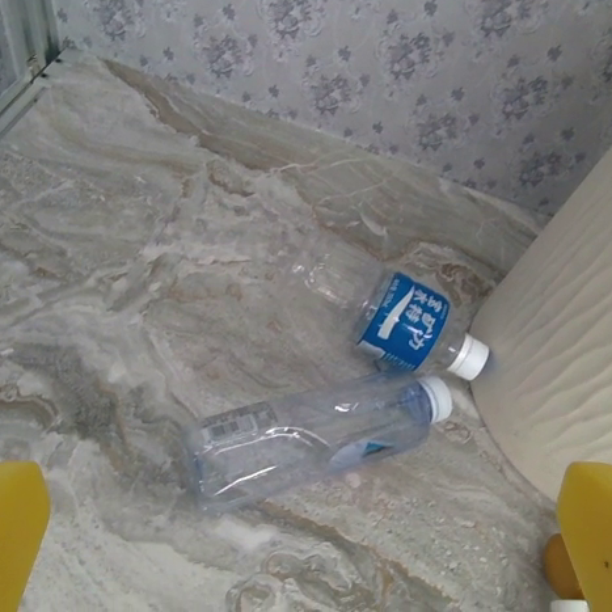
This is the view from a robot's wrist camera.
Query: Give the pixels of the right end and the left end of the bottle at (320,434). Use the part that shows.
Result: (450,393) and (188,475)
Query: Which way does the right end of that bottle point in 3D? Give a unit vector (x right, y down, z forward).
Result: (0.89, -0.18, 0.41)
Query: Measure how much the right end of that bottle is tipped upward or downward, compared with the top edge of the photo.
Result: 17° upward.
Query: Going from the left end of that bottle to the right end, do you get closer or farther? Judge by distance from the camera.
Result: Farther.
